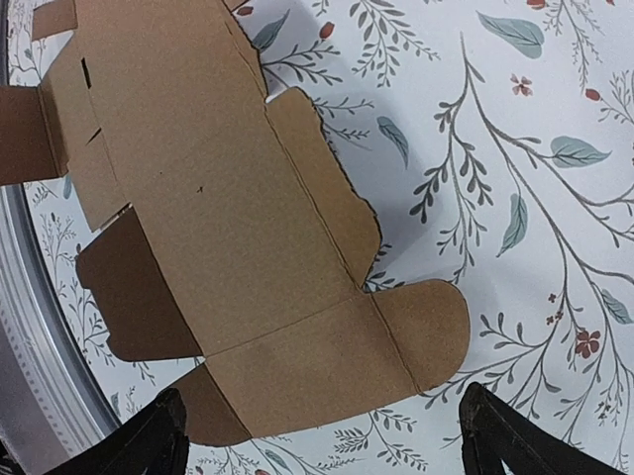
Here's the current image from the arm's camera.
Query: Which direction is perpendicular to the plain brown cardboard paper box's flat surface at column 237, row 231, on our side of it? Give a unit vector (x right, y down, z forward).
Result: x=-0.27, y=0.11, z=-0.96
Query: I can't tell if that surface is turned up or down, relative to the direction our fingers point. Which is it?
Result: Up
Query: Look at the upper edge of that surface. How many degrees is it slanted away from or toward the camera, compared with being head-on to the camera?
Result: Toward the camera by 6°
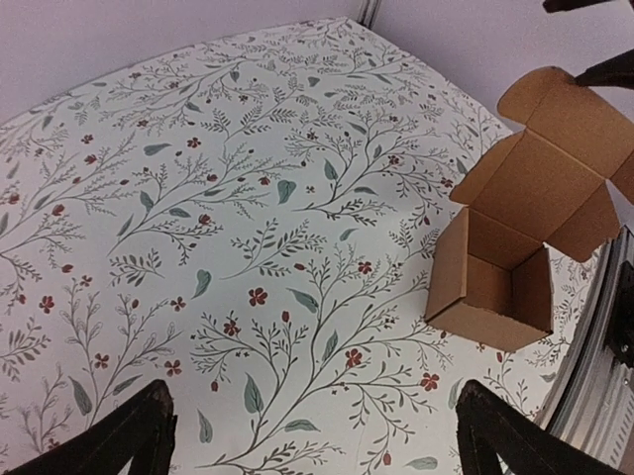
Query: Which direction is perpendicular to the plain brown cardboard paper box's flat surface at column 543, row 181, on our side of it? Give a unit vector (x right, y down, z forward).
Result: x=-0.28, y=0.75, z=-0.60
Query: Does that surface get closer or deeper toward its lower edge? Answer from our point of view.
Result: Deeper
